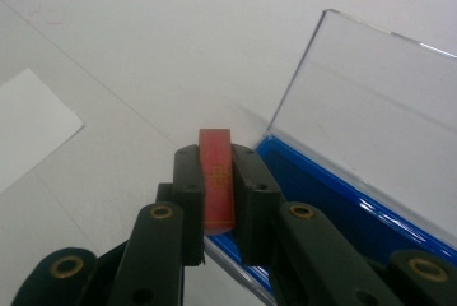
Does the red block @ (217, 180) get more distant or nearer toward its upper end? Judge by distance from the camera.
more distant
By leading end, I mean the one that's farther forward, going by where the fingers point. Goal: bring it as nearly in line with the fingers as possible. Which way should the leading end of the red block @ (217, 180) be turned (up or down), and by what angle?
turn it 43 degrees down
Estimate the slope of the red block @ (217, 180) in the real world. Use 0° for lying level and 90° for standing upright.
1 degree
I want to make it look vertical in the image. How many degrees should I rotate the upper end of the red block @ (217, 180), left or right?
turn it 4 degrees right
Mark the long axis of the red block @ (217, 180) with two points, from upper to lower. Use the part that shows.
(213, 128) and (221, 233)
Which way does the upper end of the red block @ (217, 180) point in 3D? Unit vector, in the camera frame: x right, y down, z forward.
x=-0.09, y=-0.87, z=0.48
